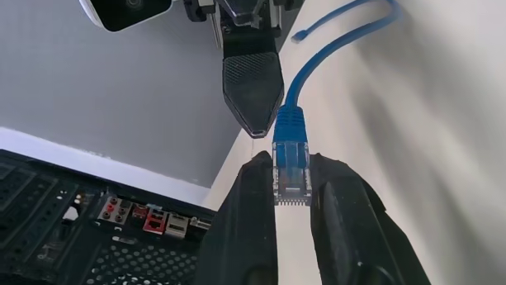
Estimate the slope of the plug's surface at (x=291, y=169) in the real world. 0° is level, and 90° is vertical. 64 degrees.
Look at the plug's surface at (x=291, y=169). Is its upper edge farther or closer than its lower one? Farther.
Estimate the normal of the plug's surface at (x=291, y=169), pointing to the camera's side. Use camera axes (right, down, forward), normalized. x=-0.05, y=-0.59, z=-0.81
